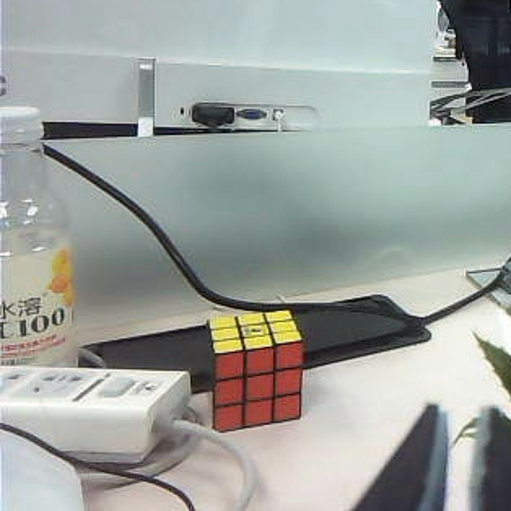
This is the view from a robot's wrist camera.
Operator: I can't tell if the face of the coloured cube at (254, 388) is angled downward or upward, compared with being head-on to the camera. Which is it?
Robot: down
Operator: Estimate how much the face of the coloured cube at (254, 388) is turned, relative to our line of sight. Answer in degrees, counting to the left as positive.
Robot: -10
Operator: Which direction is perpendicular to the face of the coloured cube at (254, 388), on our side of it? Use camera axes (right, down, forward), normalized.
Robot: (0.14, 0.32, -0.94)
